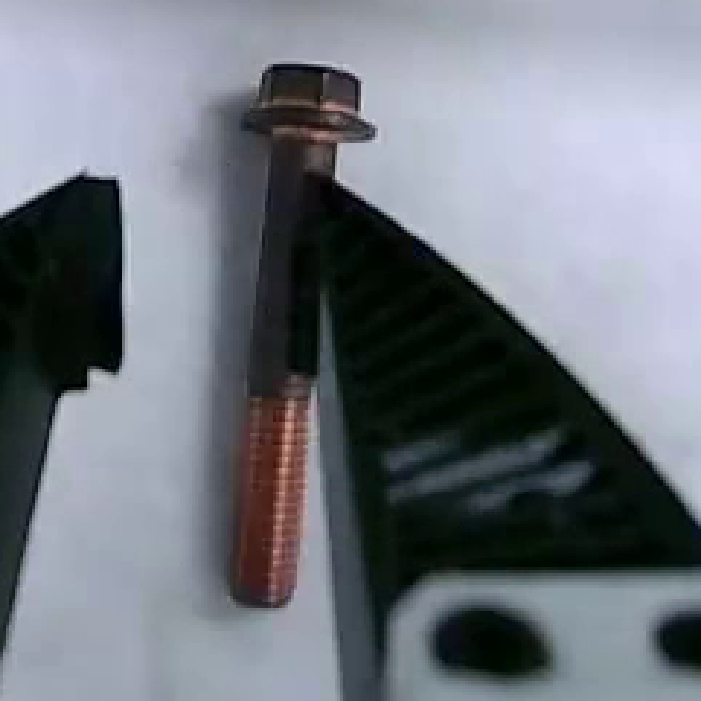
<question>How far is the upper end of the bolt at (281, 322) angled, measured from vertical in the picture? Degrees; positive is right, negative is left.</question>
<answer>4</answer>
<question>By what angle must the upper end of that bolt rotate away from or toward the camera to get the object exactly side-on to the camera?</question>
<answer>Turn it toward the camera by 2 deg</answer>
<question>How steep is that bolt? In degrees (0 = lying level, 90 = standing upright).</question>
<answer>3 deg</answer>
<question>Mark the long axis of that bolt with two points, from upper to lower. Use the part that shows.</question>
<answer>(298, 64) and (262, 607)</answer>
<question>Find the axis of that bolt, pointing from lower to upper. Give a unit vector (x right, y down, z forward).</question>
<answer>x=0.07, y=-1.00, z=0.01</answer>
